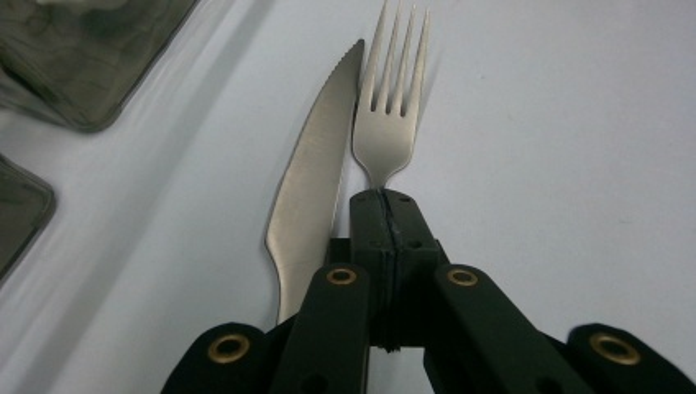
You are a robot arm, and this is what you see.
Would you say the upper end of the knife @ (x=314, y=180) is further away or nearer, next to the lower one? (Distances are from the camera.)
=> further away
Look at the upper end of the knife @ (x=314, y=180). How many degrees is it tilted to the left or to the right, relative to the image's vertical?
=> 14° right
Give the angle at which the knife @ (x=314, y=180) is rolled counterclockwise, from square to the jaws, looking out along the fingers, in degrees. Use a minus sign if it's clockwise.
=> -14
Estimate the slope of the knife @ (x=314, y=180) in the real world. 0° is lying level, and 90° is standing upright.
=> 0°
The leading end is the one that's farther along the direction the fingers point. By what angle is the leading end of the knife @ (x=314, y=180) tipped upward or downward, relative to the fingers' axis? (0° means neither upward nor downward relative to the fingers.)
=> 47° up
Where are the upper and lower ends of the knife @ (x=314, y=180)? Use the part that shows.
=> (x=351, y=37) and (x=277, y=322)
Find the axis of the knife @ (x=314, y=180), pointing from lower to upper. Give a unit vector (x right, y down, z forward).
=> [0.19, -0.89, 0.41]
